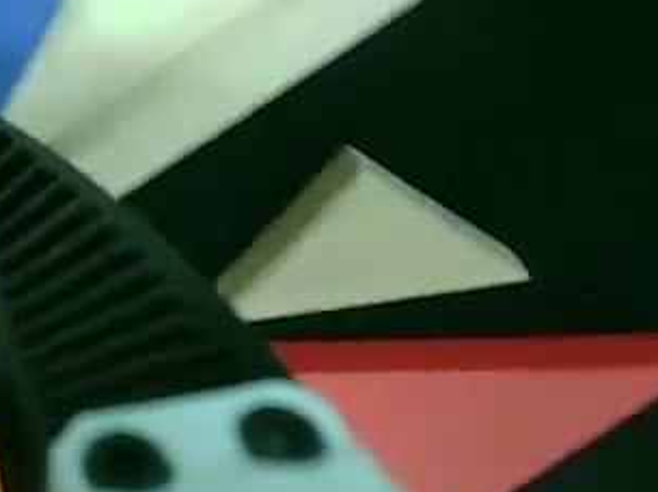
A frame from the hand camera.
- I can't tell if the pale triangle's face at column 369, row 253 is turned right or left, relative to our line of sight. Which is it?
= Right.
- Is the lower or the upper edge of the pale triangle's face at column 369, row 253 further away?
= Lower.
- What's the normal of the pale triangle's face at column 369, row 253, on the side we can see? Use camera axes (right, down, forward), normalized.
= [0.28, 0.57, -0.77]
